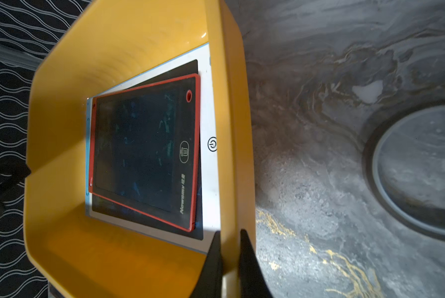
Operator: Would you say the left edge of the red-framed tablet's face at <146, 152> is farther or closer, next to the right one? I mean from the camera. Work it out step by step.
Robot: Normal (right, down, forward): [-0.52, 0.01, -0.85]
Result: farther
